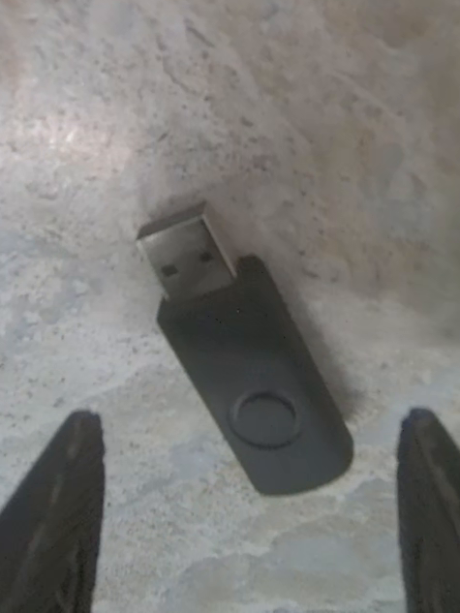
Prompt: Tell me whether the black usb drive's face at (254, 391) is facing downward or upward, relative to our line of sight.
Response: downward

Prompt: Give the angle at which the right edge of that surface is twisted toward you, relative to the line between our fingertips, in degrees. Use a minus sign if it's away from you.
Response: 3

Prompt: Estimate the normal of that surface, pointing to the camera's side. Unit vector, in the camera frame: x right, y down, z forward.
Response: [-0.08, 0.65, -0.76]

